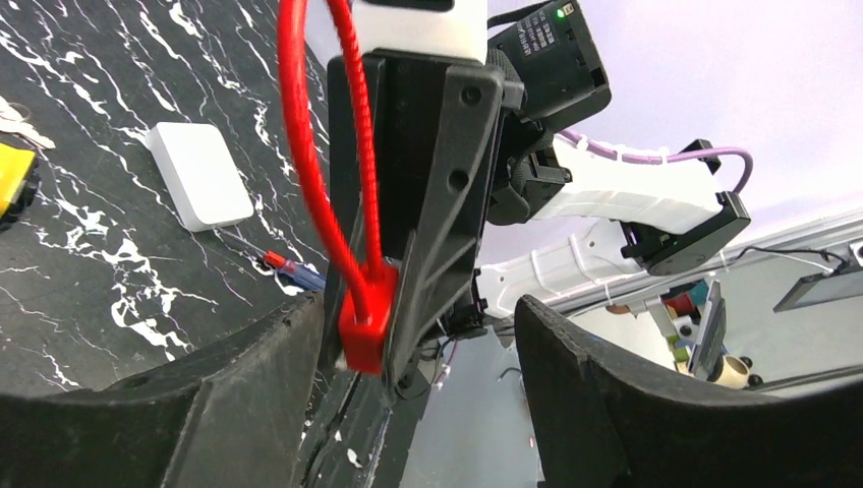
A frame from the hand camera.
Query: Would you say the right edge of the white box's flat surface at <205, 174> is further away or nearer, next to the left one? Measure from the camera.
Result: Further away.
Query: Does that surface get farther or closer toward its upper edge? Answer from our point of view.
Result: Farther.
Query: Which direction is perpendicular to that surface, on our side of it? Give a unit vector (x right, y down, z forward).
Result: x=0.83, y=-0.34, z=-0.45
